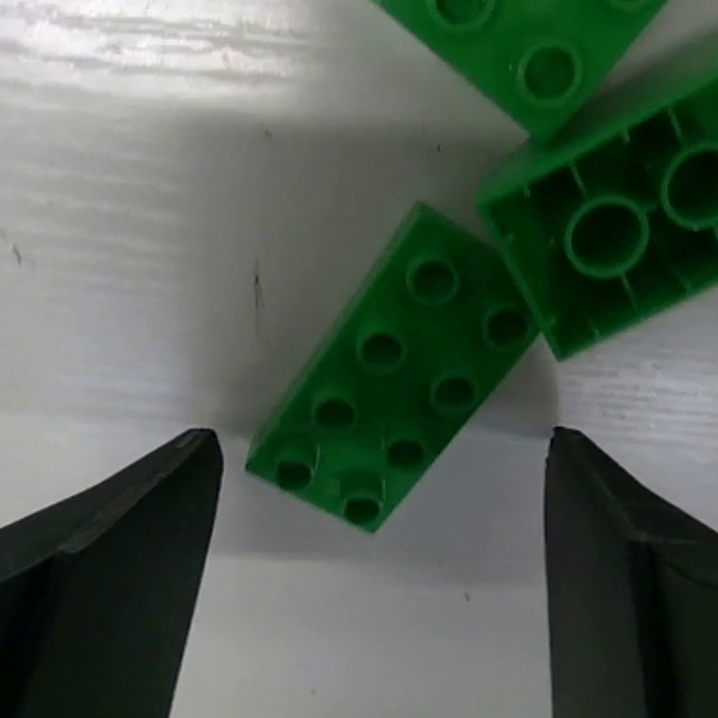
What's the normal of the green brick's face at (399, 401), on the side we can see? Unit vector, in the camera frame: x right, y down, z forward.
[-0.04, 0.43, -0.90]
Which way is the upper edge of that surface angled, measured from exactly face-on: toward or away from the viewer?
toward the viewer
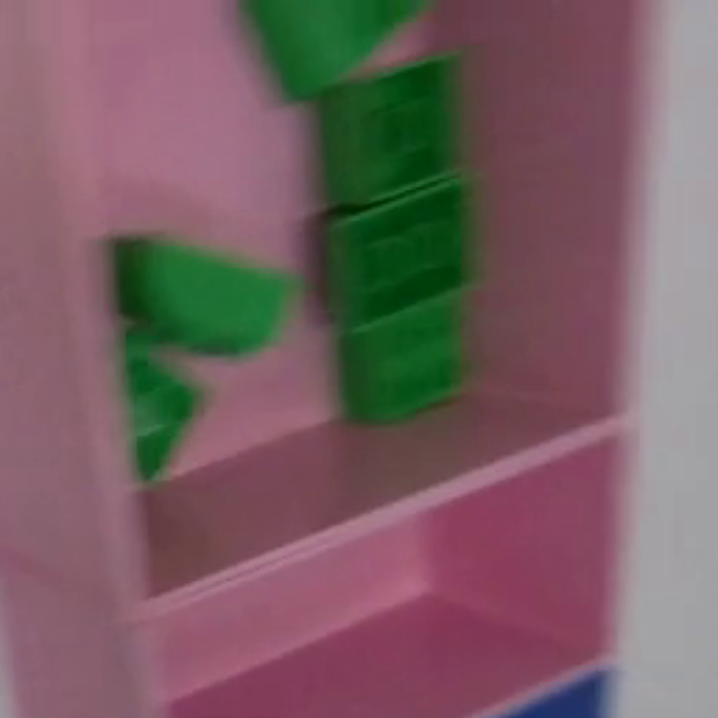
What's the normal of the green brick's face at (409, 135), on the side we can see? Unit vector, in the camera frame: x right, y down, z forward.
[0.68, 0.03, -0.74]
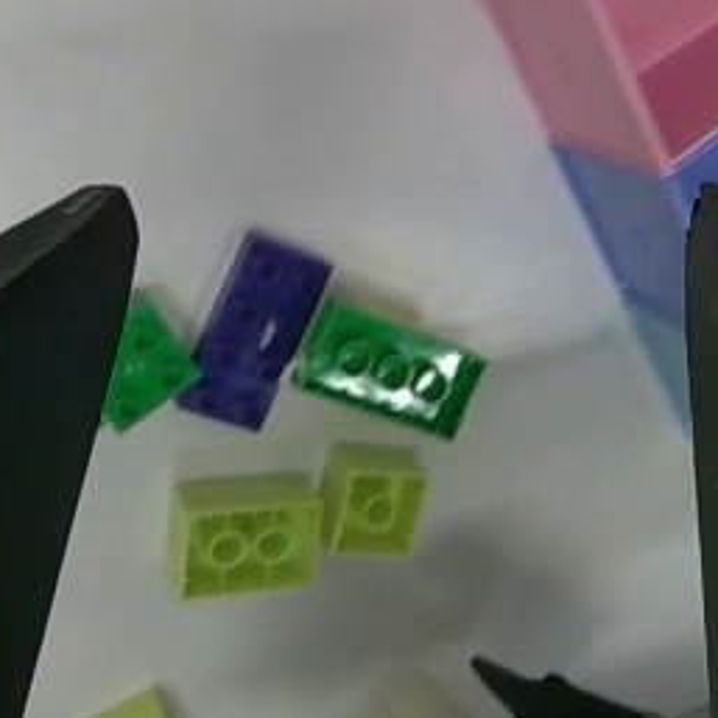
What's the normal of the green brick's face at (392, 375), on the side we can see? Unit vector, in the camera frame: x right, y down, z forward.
[0.31, 0.34, -0.89]
